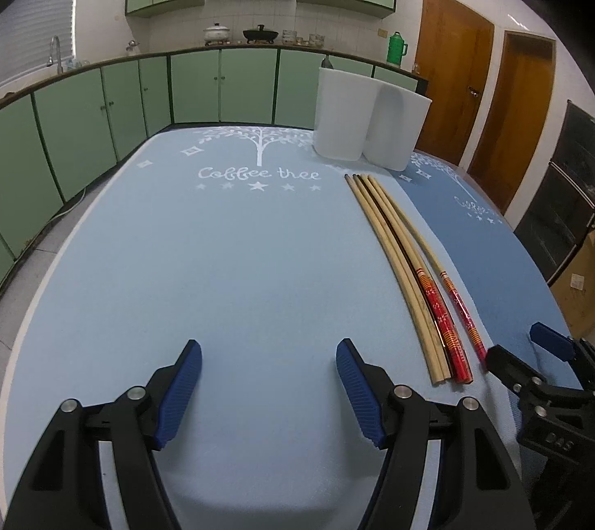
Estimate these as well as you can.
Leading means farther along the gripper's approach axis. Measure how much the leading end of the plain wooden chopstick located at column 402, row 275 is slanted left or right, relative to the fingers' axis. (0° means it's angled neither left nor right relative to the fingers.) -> 2° left
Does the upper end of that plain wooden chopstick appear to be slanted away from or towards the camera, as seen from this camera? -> away from the camera
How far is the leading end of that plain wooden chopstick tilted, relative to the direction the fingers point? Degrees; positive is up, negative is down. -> 35
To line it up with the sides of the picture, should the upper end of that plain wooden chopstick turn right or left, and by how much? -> turn it 24° right
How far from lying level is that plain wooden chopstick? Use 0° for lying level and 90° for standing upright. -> 1°
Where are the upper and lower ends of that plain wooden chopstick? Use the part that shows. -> column 348, row 174 and column 439, row 382
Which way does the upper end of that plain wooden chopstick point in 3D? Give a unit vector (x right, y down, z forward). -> (-0.11, -0.74, 0.67)
